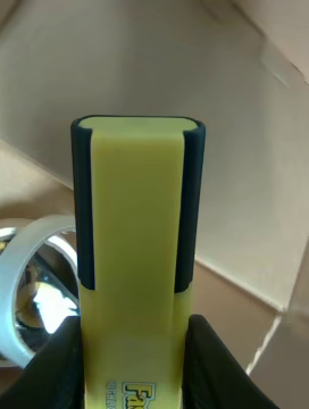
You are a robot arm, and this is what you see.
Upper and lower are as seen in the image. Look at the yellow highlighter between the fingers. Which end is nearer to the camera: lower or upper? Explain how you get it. Ends: upper (132, 116); lower (138, 408)
Axis, lower to upper (right, down, forward): x=0.00, y=-0.95, z=-0.32
Result: upper
